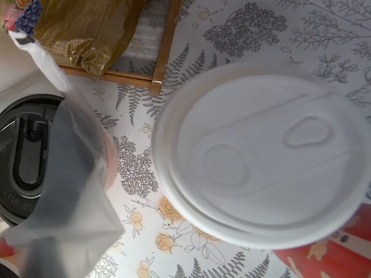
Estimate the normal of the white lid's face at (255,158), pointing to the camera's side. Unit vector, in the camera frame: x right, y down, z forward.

[0.16, 0.05, -0.99]

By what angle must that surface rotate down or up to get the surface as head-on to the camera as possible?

turn it 6 deg up

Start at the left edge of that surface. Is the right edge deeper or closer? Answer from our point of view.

deeper

